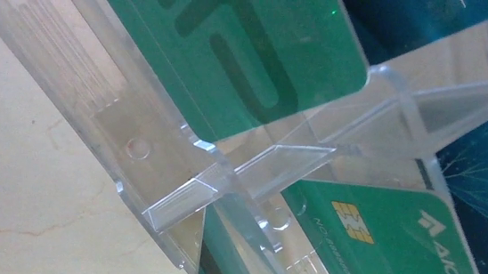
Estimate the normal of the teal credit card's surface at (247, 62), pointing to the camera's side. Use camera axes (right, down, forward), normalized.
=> (-0.61, 0.51, -0.61)
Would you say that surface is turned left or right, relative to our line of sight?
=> left
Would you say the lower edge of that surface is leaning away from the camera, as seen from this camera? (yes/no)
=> yes
